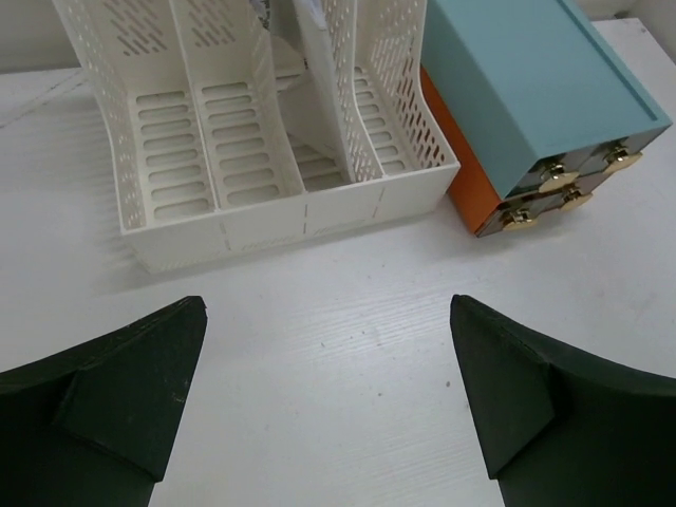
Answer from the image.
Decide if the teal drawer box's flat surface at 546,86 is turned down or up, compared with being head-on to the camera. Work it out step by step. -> Normal (right, down, forward): [0.12, -0.42, -0.90]
Result: Up.
